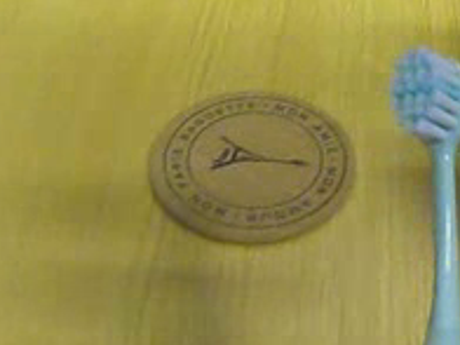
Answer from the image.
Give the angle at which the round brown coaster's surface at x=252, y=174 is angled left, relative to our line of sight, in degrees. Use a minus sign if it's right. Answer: 0
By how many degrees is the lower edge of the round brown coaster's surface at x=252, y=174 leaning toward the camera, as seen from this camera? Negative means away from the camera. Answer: 40
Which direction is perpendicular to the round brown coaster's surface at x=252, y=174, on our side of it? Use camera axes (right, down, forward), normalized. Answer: (-0.02, -0.65, -0.76)
